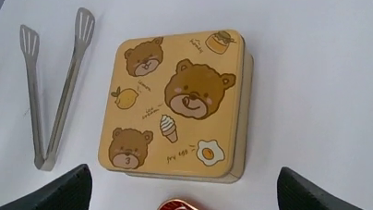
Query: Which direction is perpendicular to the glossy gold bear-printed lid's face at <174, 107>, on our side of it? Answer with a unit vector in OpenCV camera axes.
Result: x=-0.40, y=-0.32, z=-0.86
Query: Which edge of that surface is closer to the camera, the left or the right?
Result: Right
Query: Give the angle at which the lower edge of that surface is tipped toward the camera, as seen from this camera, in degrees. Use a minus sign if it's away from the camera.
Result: 20
